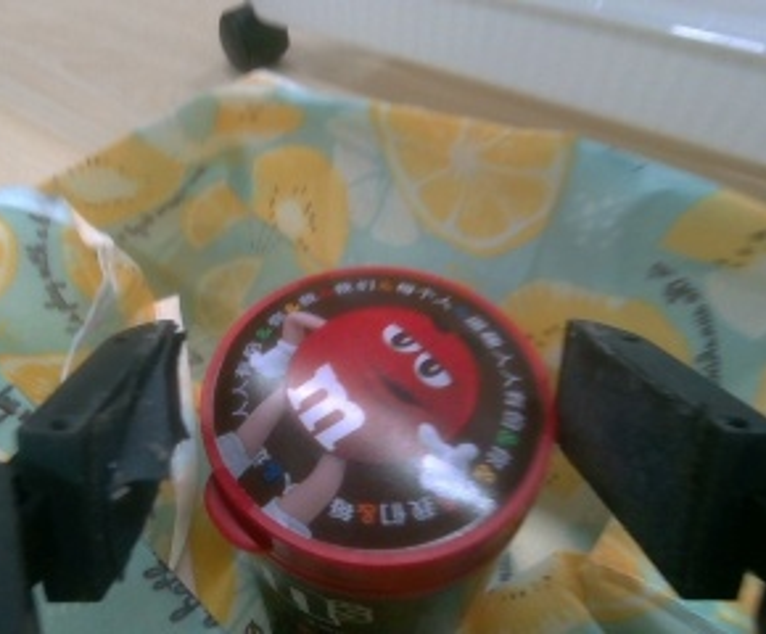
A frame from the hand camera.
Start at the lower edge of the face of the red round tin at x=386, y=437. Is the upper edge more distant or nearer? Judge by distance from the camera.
more distant

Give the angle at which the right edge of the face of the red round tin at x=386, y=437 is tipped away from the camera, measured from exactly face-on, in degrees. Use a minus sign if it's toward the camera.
2

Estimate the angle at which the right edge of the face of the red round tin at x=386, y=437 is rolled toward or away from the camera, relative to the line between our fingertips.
toward the camera by 5 deg

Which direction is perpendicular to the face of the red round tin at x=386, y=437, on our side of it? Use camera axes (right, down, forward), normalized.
(0.02, -0.58, -0.81)

